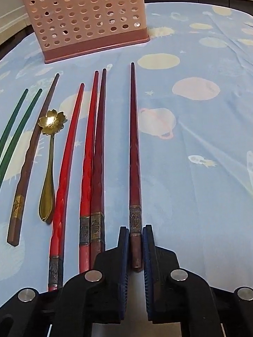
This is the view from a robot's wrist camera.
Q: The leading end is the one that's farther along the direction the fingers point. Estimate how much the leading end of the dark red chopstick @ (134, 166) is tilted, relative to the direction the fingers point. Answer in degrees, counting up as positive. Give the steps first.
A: Ends: upper (133, 62); lower (135, 271)
Axis, lower to upper (right, down, forward): (0.01, -0.80, 0.60)
Fingers: (0.05, -0.20, 0.98)
Result: 41
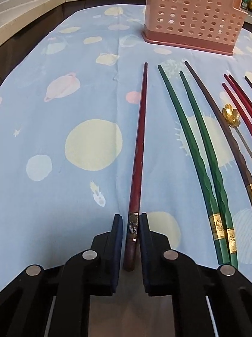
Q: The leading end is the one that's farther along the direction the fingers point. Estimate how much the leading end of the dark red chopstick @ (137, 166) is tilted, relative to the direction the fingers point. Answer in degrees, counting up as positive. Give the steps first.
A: Ends: upper (146, 62); lower (127, 271)
Axis, lower to upper (right, down, forward): (0.11, -0.87, 0.48)
Fingers: (0.01, -0.25, 0.97)
Result: 46
